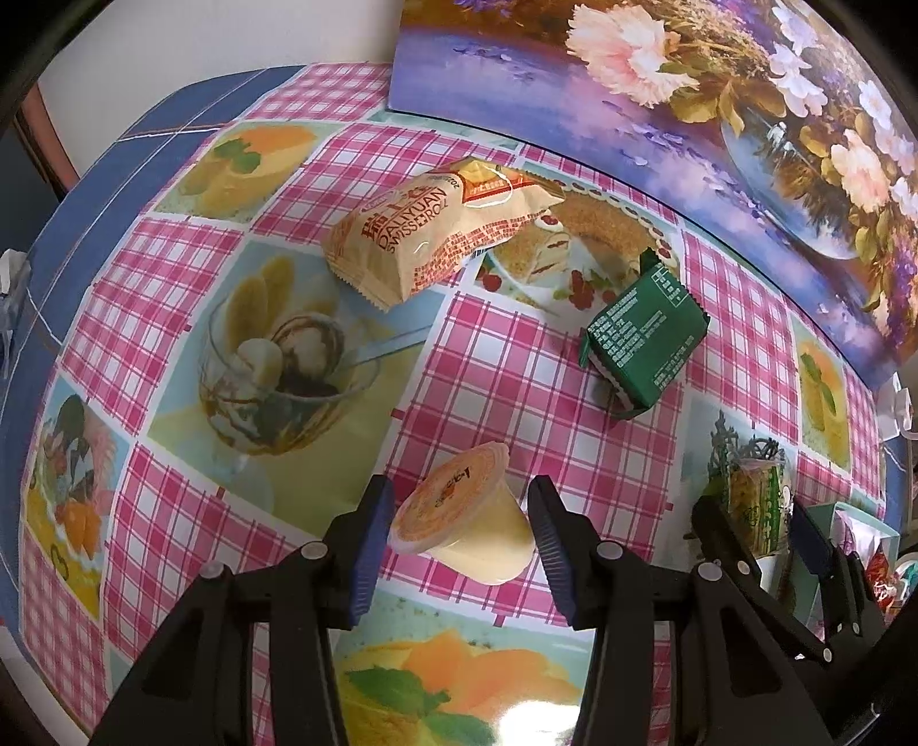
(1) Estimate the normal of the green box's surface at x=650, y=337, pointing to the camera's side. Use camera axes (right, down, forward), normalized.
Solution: [0.12, -0.33, -0.94]
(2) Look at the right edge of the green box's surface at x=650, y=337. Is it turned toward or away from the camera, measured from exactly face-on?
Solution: Away.
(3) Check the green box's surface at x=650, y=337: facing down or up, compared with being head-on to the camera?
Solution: Up.
